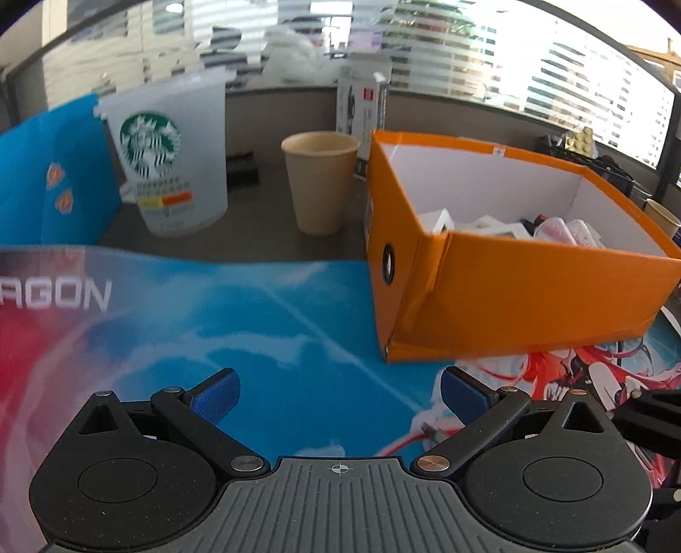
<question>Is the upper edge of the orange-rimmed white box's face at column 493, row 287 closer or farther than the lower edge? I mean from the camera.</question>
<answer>Closer</answer>
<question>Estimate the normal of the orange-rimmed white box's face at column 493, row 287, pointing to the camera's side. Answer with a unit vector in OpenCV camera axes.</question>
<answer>[-0.01, 0.62, -0.78]</answer>
